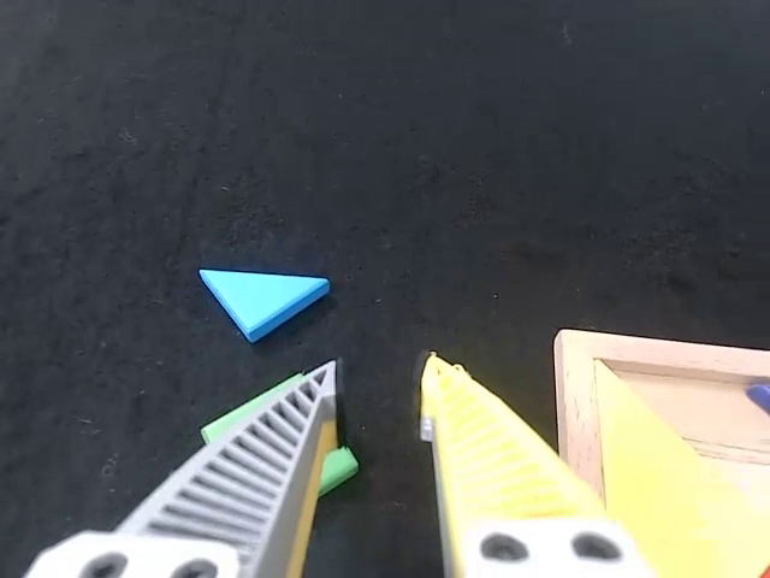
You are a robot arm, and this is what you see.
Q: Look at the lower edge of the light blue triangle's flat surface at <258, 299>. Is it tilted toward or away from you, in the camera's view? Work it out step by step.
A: Normal (right, down, forward): x=-0.03, y=-0.56, z=-0.83
Result: Toward
